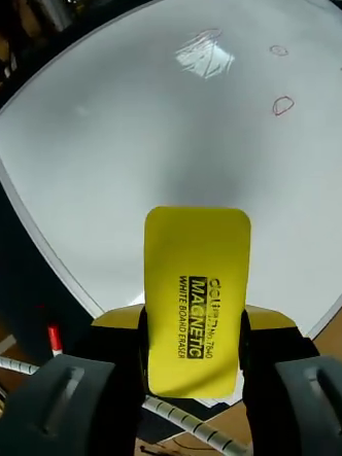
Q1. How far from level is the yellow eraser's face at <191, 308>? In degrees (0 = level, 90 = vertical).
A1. 5°

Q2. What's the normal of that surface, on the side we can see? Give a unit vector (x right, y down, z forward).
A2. x=-0.07, y=-0.06, z=-1.00

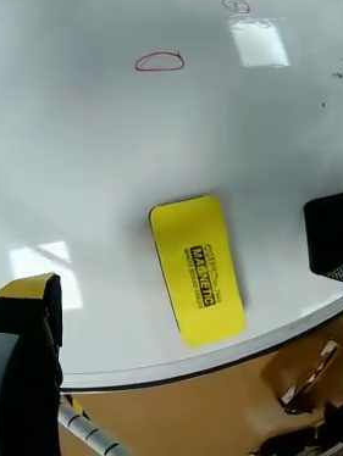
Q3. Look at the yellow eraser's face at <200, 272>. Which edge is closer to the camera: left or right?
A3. left

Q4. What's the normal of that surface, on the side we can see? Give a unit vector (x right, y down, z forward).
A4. x=0.08, y=0.08, z=-0.99

